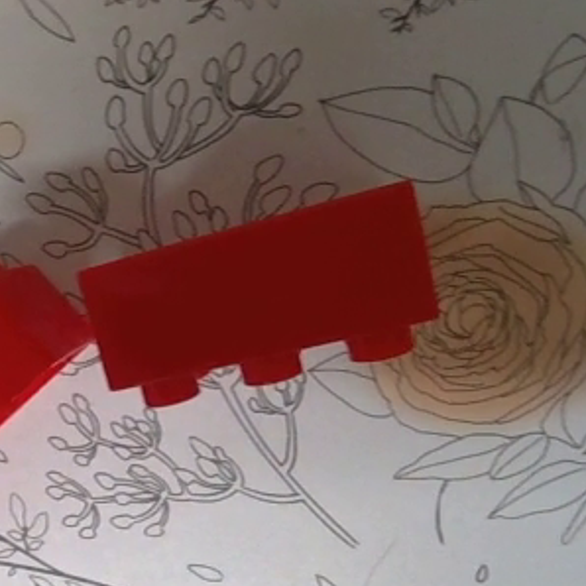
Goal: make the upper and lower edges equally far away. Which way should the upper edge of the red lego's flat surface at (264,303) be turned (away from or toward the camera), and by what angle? Turn it away from the camera by 8°
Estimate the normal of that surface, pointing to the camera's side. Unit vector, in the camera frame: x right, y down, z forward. (0.03, 0.13, -0.99)
